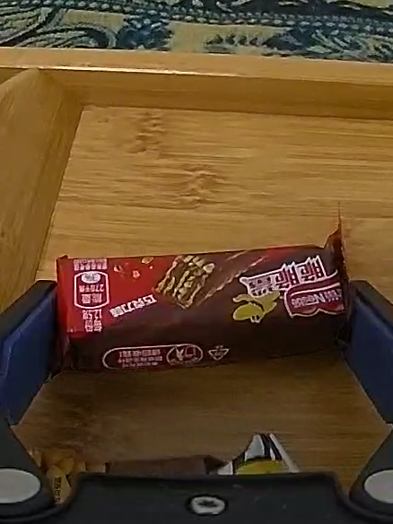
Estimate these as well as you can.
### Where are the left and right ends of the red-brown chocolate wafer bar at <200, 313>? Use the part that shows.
<49, 328> and <349, 292>

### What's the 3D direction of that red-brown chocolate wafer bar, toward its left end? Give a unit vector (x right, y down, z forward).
(-0.99, 0.11, -0.07)

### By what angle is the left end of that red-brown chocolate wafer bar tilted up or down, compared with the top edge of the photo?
7 deg down.

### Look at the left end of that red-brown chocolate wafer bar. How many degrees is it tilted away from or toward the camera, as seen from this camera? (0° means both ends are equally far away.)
4 deg toward.

